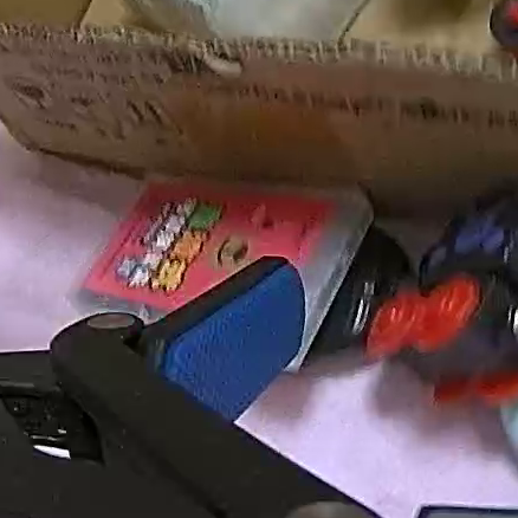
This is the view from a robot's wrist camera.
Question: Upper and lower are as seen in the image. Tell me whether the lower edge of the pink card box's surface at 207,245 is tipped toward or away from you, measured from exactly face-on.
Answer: Toward me.

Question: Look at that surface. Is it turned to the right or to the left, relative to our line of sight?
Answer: To the left.

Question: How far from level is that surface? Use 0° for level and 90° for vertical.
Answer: 15 degrees.

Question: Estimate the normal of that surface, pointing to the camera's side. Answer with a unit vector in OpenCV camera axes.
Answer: x=-0.46, y=-0.61, z=-0.65

